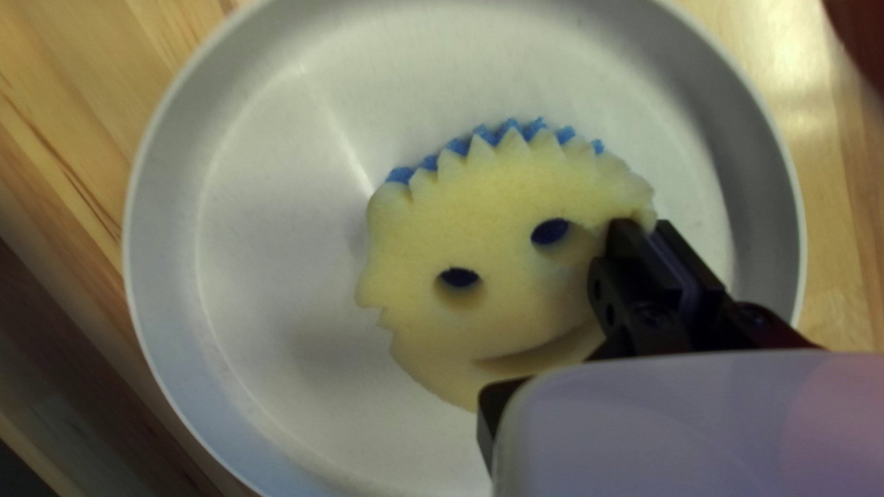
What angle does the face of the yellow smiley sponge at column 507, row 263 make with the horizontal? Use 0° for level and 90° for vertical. 5°.
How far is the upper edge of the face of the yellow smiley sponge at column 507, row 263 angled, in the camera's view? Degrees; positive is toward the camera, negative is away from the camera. 28
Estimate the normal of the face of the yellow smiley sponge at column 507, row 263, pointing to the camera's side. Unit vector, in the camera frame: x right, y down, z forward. (-0.05, 0.44, -0.90)
